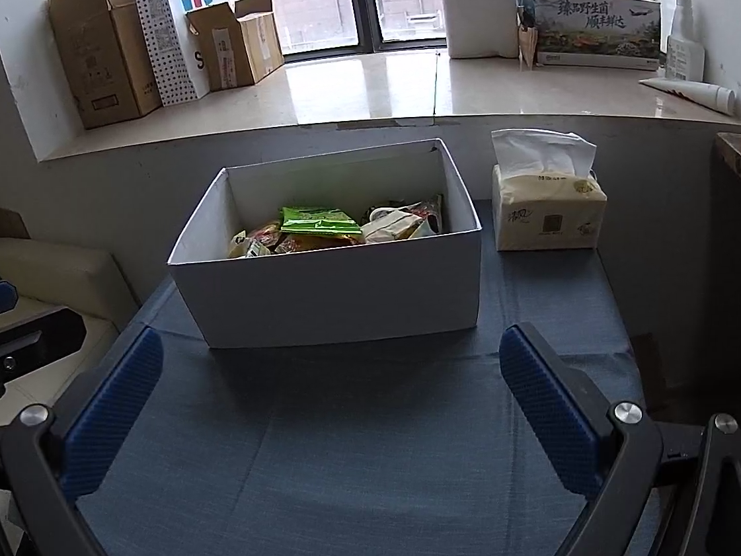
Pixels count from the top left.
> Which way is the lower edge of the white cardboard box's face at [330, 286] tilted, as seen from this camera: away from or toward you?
Away from me.
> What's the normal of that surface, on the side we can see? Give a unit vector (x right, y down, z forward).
[0.03, 0.65, -0.76]
